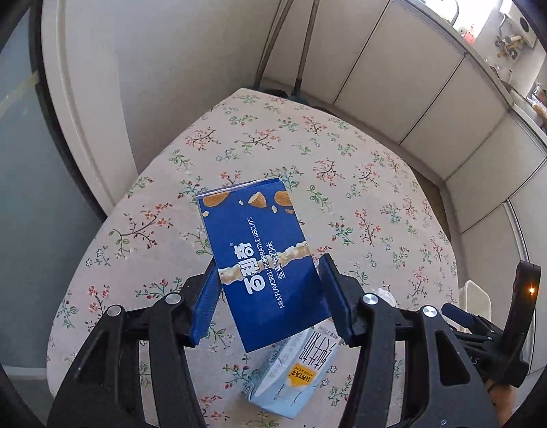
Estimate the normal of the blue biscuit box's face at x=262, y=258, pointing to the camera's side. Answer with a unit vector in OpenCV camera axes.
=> (0.26, -0.34, -0.90)
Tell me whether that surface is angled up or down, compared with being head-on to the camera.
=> Up.
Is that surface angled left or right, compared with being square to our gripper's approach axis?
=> Right.
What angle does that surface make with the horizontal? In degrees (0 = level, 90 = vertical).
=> 10 degrees.
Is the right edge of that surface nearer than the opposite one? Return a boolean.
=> False
